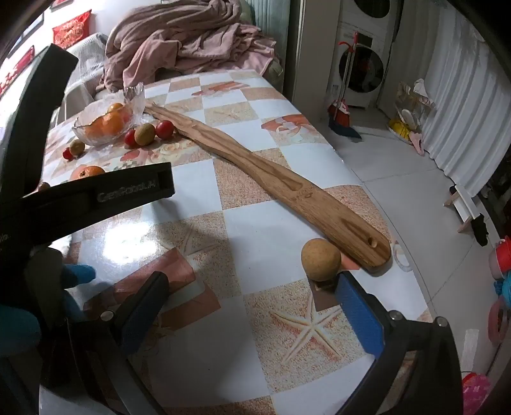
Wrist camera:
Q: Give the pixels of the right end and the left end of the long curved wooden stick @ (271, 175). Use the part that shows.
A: (387, 262) and (146, 104)
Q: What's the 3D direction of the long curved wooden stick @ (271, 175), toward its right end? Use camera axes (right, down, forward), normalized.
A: [0.72, 0.56, -0.42]
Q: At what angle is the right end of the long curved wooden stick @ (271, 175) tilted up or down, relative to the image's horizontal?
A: 33° down
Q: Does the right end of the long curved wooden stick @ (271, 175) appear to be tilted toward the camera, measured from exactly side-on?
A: Yep
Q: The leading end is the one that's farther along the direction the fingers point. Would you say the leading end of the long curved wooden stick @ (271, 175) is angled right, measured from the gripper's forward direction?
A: Nope
